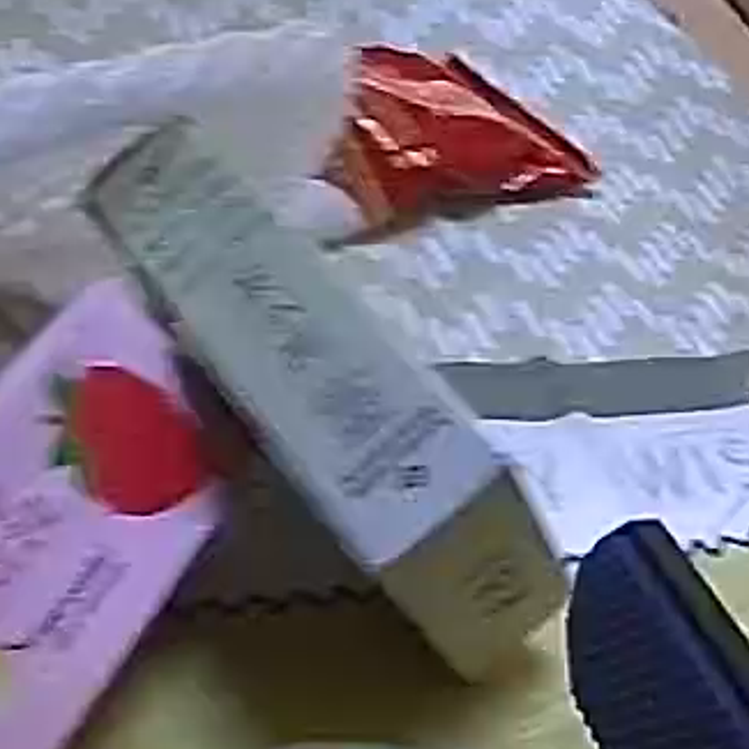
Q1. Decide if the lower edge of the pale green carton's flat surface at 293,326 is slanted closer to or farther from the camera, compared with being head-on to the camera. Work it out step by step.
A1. Normal (right, down, forward): (-0.21, -0.48, -0.85)
Result: closer to the camera

